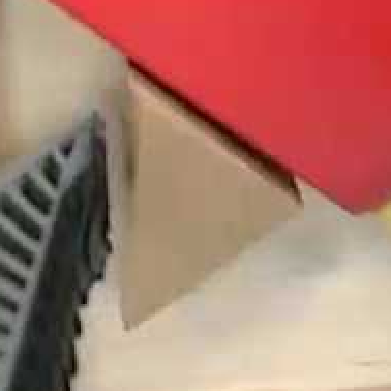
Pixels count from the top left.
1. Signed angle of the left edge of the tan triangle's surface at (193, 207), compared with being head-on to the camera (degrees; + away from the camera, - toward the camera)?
-7
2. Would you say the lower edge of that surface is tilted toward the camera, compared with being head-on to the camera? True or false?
False
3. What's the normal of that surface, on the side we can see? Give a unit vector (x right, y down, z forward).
(0.10, 0.62, -0.78)
